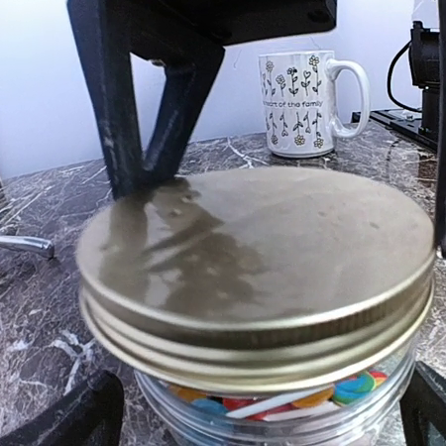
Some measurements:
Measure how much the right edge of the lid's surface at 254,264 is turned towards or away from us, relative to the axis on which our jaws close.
Towards by 2 deg

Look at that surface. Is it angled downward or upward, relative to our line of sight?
Up

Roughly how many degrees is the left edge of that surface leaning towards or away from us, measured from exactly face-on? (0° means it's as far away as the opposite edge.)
Away by 7 deg

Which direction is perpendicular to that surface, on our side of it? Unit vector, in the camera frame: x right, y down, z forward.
(-0.10, -0.91, -0.40)

